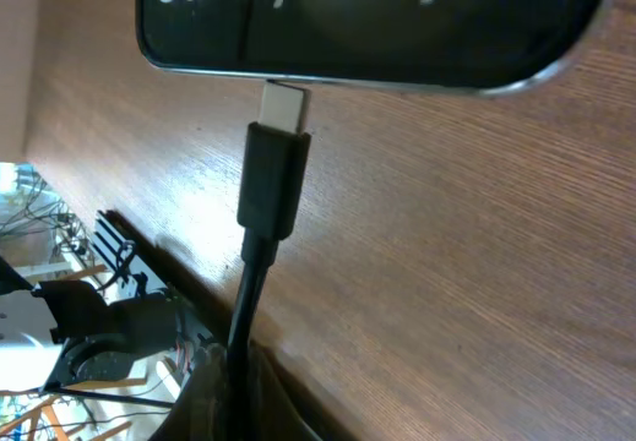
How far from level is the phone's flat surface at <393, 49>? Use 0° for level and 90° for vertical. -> 10°
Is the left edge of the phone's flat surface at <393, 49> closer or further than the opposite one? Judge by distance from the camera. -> Further
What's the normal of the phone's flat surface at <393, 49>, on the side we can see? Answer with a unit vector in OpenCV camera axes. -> x=-0.48, y=0.23, z=-0.85
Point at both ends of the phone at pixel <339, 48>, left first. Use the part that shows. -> <138, 44> and <587, 54>
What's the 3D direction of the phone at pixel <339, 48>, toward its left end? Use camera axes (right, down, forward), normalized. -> x=-0.87, y=-0.27, z=0.42
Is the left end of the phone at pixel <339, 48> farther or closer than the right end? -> Farther
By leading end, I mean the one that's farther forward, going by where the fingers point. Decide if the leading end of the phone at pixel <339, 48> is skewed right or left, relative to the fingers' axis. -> Left
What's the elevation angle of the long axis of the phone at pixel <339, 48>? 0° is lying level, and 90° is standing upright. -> 5°
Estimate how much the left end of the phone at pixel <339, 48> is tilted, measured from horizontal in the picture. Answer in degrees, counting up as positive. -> 1
